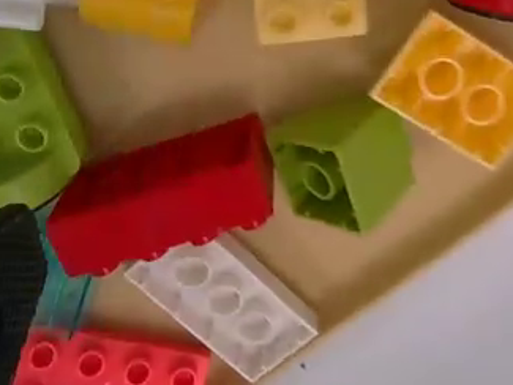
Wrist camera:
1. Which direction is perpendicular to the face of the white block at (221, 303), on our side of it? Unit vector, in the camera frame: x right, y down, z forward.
x=-0.04, y=0.54, z=-0.84
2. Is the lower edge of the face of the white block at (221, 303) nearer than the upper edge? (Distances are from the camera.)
no
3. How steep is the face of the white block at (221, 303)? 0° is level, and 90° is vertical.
1°
